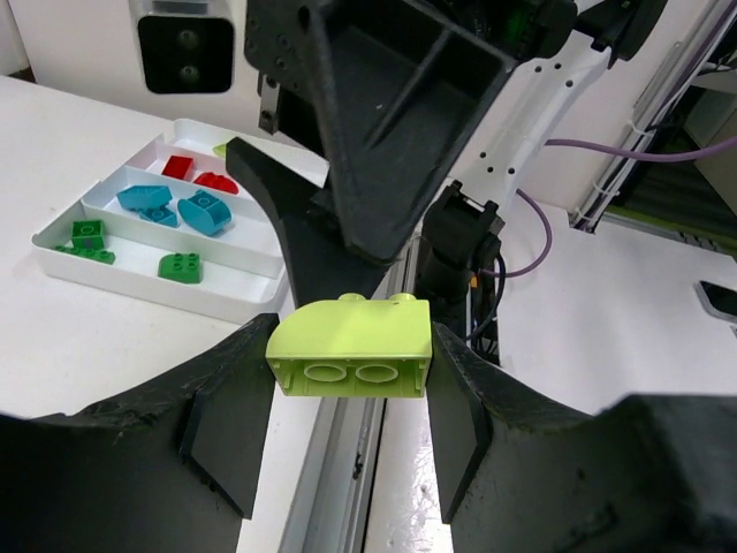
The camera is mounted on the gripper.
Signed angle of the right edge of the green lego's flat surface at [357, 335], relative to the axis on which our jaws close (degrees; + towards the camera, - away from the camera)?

3

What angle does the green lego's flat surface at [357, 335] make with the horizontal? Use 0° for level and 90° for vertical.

18 degrees.

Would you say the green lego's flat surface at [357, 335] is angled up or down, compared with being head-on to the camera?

Up.

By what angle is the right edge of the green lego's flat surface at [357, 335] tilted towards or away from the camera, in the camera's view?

Towards by 5 degrees.

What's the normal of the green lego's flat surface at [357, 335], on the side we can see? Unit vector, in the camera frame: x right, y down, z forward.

(-0.06, -0.59, -0.81)

